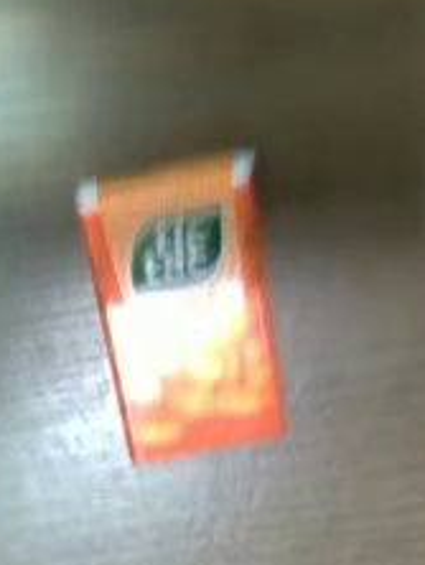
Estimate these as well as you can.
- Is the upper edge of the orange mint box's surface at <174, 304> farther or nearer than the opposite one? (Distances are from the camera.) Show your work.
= Normal (right, down, forward): [0.11, 0.22, -0.97]
Result: Nearer
